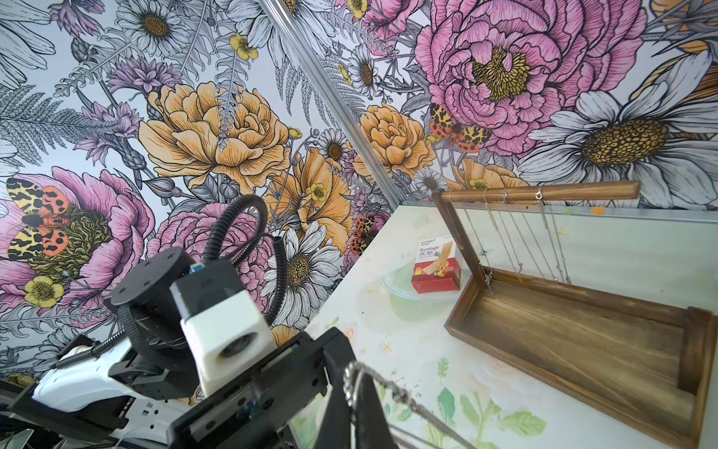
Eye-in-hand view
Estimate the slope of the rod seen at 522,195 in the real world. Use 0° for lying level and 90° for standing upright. 0°.
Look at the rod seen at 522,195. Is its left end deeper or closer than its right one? Deeper.
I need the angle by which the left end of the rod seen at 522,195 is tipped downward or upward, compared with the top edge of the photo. Down by 2°.
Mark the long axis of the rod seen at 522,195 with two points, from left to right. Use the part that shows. 441,198 and 639,191
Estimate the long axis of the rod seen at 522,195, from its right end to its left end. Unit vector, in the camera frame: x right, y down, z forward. (-0.61, -0.05, 0.79)
